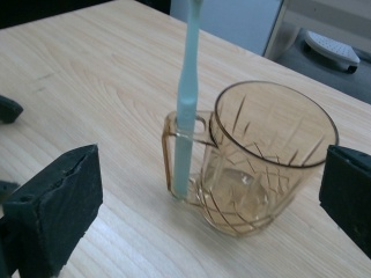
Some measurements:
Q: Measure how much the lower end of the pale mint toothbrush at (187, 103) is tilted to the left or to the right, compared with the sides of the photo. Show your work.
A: Ends: lower (179, 198); upper (195, 0)
Result: to the left by 4°
